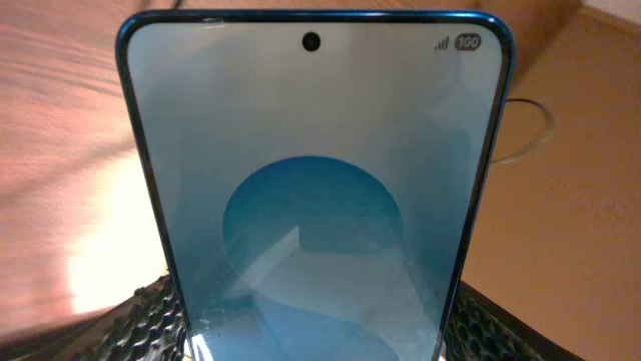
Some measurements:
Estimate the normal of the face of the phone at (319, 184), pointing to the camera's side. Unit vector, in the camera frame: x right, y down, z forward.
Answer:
[-0.04, 0.39, -0.92]
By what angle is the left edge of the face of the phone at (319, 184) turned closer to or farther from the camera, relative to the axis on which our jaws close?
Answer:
Farther from the camera by 2°
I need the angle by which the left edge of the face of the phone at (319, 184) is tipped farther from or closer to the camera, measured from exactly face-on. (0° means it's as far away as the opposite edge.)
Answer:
Farther from the camera by 3°
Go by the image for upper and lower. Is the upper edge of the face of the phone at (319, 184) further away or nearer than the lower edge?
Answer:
Nearer
